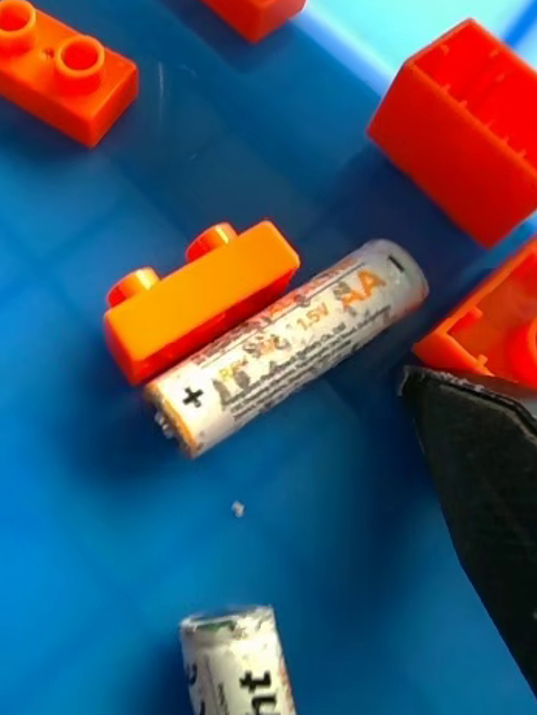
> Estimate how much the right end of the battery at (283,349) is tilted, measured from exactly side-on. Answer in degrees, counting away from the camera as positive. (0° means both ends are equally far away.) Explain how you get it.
Ends: right (414,259); left (163,430)
Axis, left to right (right, down, forward): (0.75, -0.52, 0.41)
Result: 27
